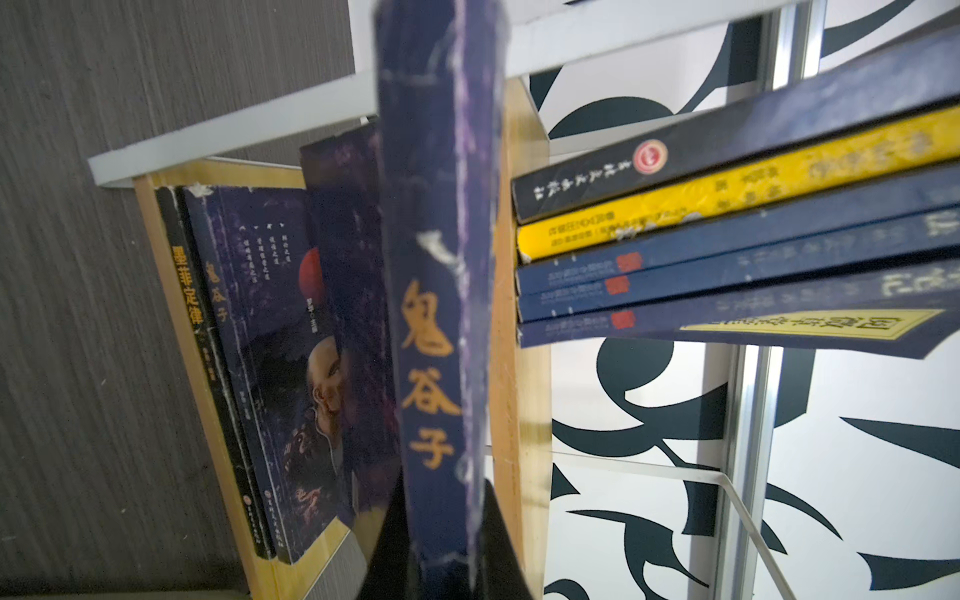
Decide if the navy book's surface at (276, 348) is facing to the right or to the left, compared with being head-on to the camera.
to the right

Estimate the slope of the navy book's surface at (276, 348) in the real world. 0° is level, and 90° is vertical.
3°

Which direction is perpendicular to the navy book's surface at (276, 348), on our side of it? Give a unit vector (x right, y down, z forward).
[0.95, 0.02, -0.30]

